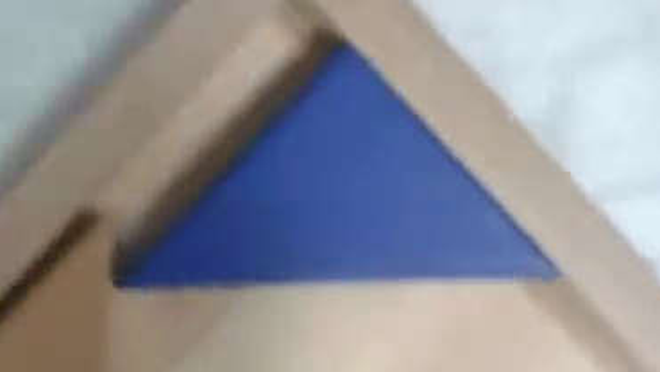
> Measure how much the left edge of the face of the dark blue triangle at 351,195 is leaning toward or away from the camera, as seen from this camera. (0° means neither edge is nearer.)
Toward by 11°
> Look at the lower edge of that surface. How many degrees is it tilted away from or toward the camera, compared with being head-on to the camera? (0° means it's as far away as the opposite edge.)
0°
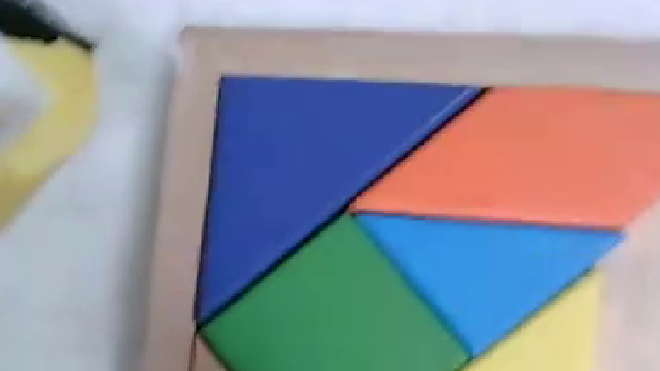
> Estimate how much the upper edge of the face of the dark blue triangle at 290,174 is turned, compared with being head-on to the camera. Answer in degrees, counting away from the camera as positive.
17
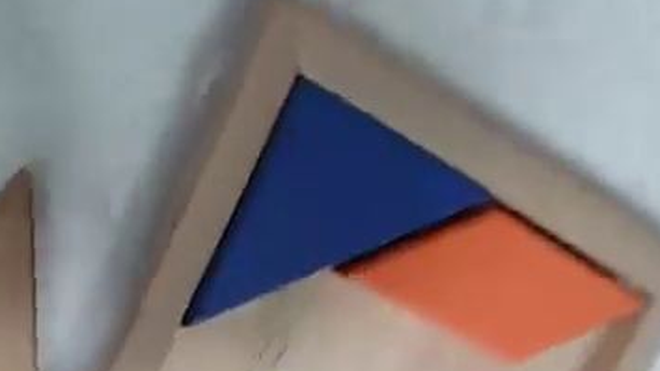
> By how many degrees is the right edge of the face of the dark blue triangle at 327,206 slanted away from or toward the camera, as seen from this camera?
Away by 29°
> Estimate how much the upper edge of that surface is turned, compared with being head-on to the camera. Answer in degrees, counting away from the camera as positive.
-13
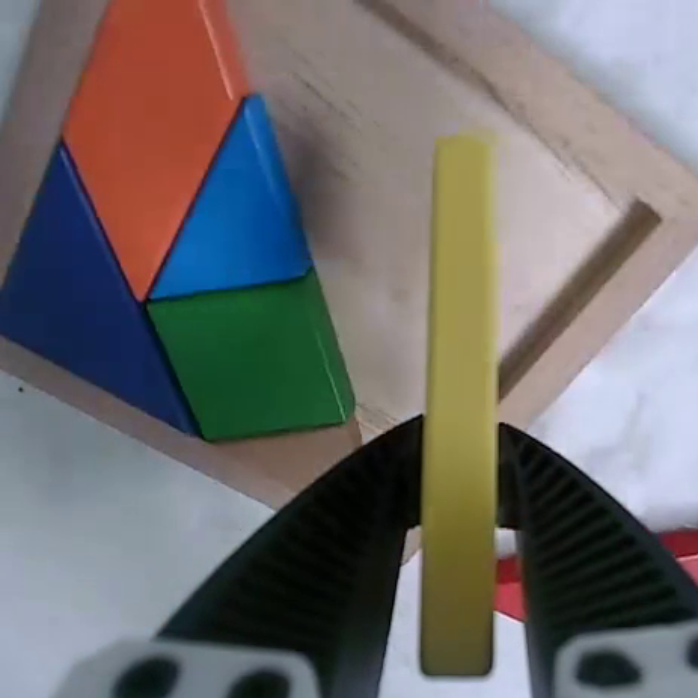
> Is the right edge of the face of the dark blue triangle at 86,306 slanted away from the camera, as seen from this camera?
No
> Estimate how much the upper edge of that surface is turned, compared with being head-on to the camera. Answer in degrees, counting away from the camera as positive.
-28
